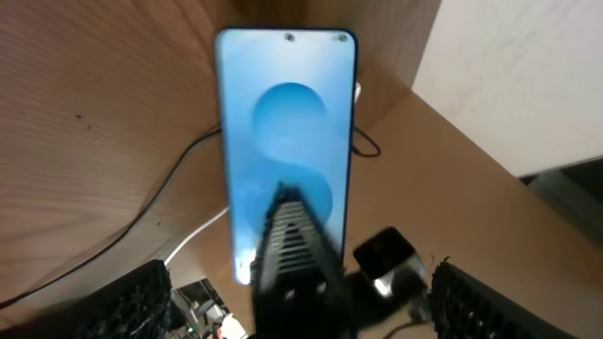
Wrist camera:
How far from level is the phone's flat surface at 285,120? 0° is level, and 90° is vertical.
52 degrees
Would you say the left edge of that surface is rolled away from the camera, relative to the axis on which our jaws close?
No
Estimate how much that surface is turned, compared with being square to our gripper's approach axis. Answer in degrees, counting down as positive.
-3
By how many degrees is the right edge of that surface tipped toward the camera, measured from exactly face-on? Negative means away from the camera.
-8
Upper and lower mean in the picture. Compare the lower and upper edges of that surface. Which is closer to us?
Upper
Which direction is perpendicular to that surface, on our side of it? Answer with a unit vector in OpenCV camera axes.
(0.18, 0.38, -0.91)
